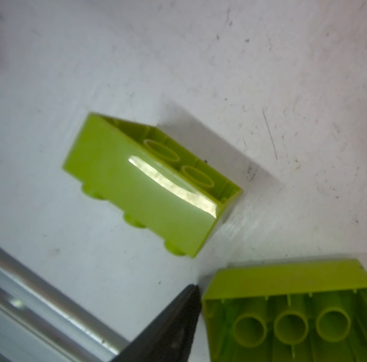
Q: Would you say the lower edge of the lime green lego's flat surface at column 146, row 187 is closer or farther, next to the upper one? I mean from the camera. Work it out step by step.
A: Normal (right, down, forward): [-0.43, 0.11, -0.90]
Result: Farther
